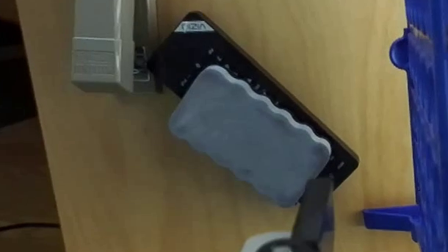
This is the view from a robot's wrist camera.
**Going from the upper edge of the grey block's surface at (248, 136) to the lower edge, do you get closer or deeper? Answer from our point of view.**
deeper

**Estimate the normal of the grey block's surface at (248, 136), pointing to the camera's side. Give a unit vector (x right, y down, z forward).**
[-0.25, 0.24, -0.94]

